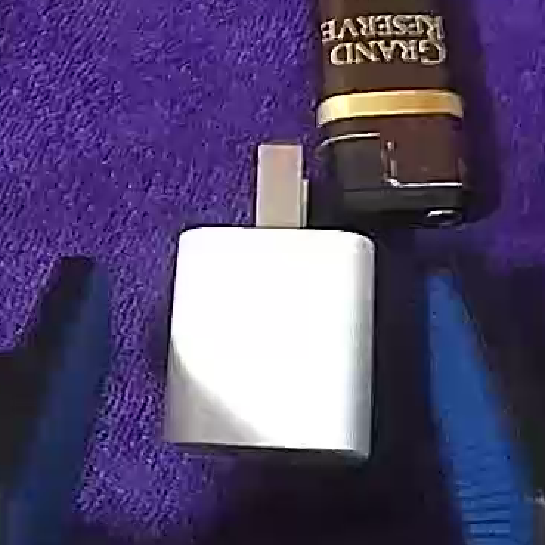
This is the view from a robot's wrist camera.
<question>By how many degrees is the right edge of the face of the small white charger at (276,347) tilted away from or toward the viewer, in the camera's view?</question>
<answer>Toward by 7°.</answer>
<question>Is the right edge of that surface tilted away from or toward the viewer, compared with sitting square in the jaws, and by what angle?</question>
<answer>Toward by 7°.</answer>
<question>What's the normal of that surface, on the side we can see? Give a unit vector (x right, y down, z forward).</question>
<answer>(-0.12, -0.18, -0.98)</answer>
